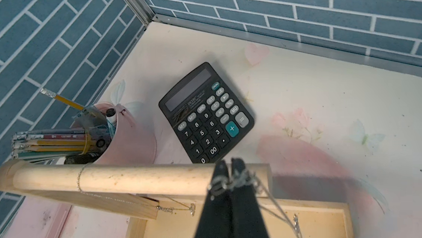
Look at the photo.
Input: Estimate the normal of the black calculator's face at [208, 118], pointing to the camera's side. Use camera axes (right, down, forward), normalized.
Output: x=-0.26, y=-0.25, z=-0.93
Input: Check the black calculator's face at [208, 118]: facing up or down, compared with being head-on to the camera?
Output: up
